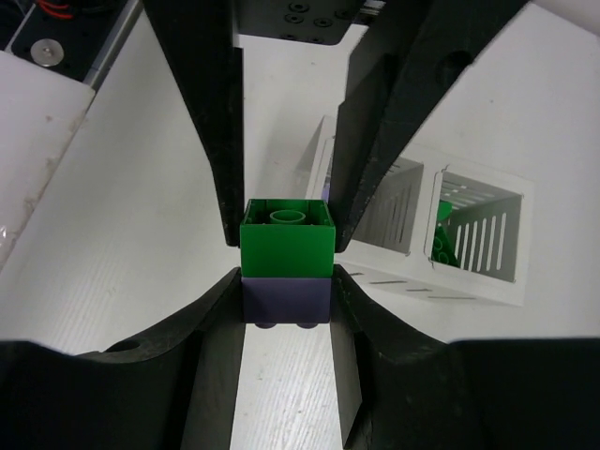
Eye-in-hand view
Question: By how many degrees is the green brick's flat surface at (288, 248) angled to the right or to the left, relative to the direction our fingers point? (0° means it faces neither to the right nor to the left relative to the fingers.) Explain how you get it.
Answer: Normal (right, down, forward): x=0.03, y=0.32, z=-0.95
Fingers: x=0.00, y=-0.76, z=0.65
Result: 2° right

